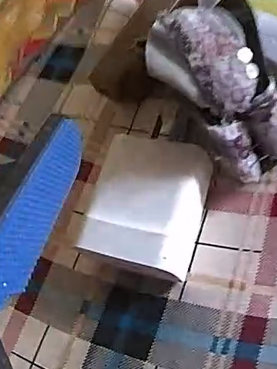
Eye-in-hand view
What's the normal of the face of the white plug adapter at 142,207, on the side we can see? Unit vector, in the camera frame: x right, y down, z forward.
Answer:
[-0.25, -0.48, -0.84]
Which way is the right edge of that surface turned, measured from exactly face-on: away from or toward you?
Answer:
Toward me
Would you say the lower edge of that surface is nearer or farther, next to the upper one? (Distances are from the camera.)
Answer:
Nearer
